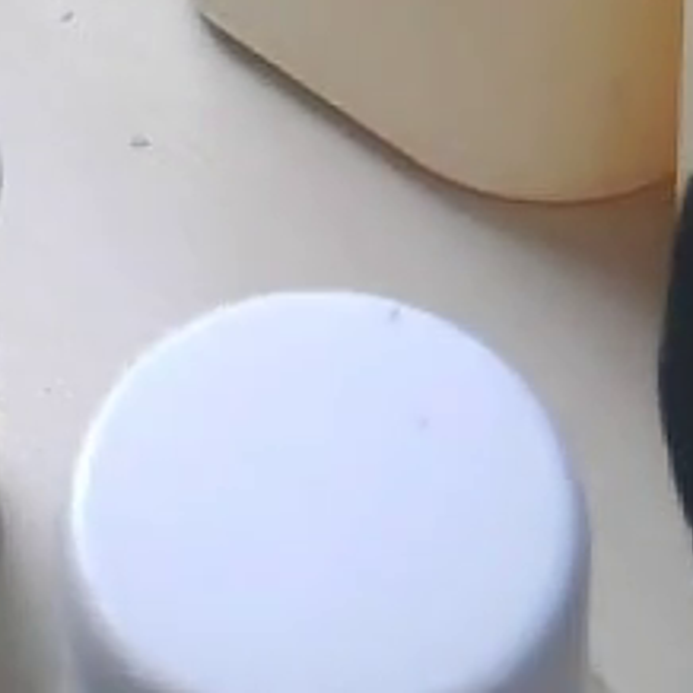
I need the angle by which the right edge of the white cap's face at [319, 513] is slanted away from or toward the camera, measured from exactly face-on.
Toward the camera by 2°

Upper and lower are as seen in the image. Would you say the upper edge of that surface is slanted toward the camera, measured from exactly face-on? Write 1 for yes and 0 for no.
0

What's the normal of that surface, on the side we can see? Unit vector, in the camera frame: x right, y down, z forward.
(-0.01, -0.70, -0.71)

